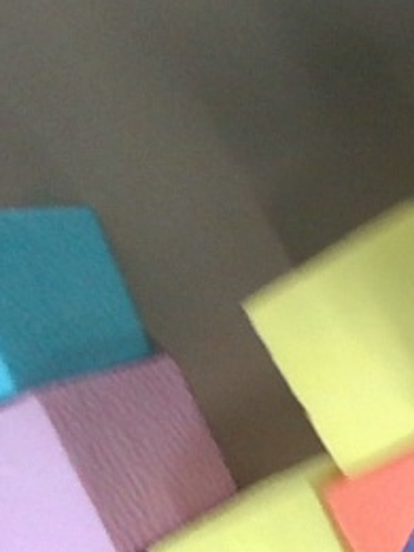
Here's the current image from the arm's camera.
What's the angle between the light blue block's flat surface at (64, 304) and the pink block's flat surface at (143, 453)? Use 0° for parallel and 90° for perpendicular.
4 degrees

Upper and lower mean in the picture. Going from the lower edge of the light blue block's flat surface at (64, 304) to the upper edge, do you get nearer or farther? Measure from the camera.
Farther

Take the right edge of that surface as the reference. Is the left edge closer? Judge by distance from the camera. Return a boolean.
True

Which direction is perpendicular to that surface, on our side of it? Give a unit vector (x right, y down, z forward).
(0.74, -0.34, -0.58)

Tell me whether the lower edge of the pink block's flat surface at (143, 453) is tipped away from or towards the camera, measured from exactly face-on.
Towards

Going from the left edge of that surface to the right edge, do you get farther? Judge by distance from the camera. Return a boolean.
True

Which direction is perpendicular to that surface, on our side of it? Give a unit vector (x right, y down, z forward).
(0.72, -0.40, -0.57)

